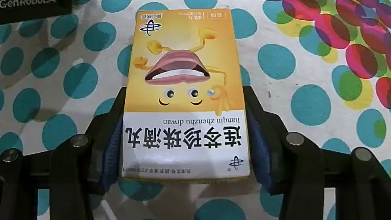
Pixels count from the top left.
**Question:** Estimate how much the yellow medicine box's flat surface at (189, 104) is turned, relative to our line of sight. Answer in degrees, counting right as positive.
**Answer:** -1

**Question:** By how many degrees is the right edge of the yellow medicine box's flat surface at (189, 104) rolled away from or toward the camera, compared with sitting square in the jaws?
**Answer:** 2° toward the camera.

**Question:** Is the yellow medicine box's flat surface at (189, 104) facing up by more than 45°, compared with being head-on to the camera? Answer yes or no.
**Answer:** No.

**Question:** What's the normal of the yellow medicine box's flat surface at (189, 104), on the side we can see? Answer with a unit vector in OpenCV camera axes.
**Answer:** x=0.01, y=-0.35, z=-0.94

